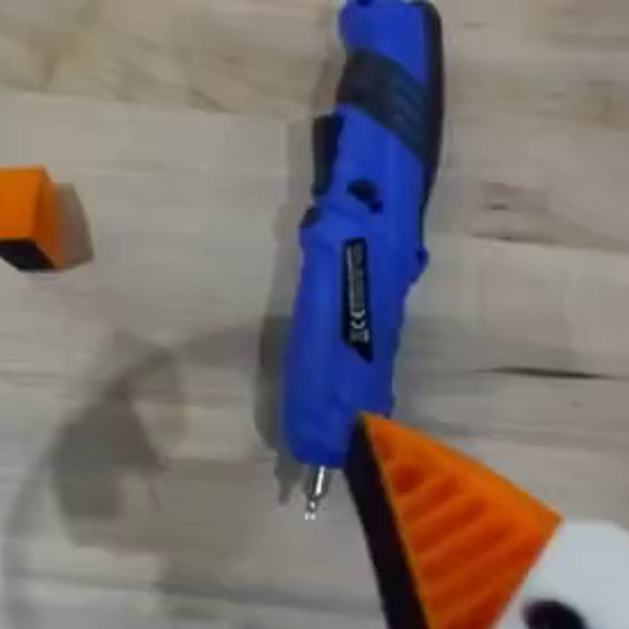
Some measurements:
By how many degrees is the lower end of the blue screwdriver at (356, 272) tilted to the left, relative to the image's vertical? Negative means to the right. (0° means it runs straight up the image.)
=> 11
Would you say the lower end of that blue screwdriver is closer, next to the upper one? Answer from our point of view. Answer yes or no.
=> Yes.
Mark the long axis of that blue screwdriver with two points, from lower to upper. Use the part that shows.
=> (307, 515) and (410, 0)
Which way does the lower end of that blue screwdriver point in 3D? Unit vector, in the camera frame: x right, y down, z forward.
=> [-0.18, 0.97, -0.17]
